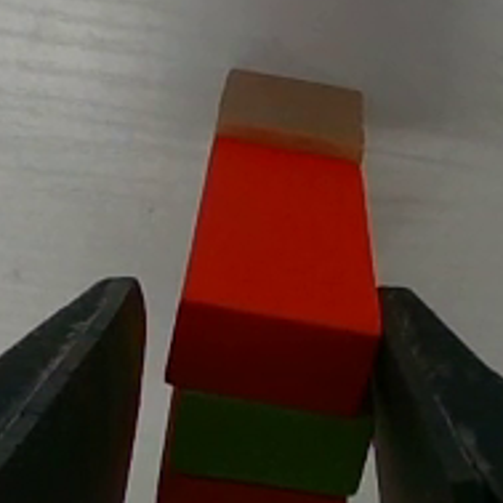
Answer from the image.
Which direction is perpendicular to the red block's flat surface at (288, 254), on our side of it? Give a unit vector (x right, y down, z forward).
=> (0.15, -0.87, -0.47)
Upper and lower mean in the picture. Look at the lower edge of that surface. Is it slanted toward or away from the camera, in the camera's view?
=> Toward the camera
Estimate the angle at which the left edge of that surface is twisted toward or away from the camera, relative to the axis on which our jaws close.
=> 9 degrees toward the camera
